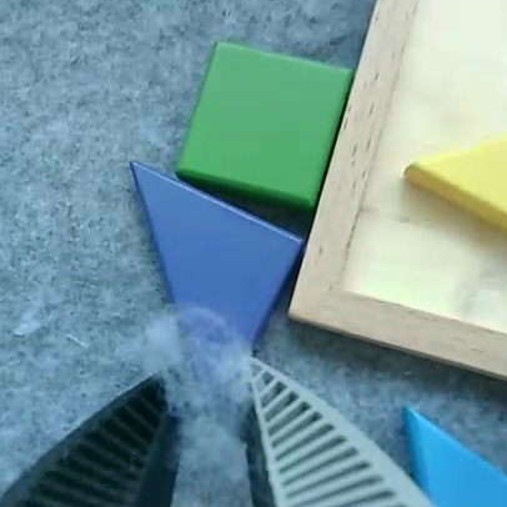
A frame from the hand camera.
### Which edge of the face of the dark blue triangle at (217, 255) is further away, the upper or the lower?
upper

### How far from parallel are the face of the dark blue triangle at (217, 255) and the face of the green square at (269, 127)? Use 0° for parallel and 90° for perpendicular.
1 deg

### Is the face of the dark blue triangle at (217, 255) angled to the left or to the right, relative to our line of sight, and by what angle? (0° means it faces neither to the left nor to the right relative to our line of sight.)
7 deg left

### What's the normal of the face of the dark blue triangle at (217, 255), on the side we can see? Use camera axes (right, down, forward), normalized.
[-0.06, -0.19, -0.98]

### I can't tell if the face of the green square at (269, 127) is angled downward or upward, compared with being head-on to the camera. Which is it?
up

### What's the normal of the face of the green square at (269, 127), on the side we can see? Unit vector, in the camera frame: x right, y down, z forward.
[-0.04, -0.19, -0.98]

